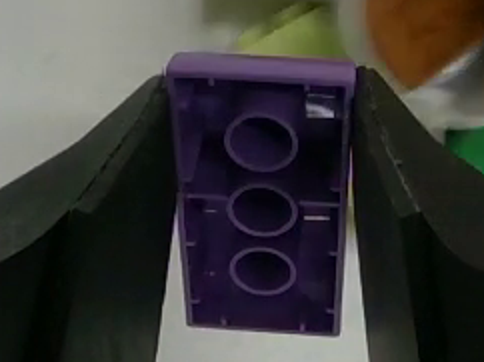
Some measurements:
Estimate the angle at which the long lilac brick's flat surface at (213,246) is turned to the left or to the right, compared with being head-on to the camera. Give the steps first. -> Normal (right, down, forward): [-0.06, 0.62, -0.78]
Result: 7° left.
